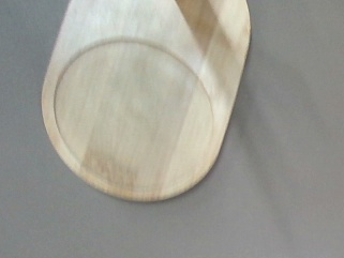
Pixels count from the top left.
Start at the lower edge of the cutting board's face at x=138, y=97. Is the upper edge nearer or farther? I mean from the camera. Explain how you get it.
Normal (right, down, forward): x=-0.07, y=-0.10, z=-0.99
Result: Farther.
